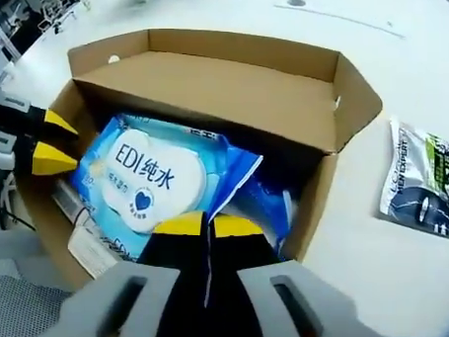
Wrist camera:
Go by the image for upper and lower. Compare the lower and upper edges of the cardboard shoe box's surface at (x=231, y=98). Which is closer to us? lower
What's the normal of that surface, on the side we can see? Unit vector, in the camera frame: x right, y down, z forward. (0.06, -0.73, -0.68)
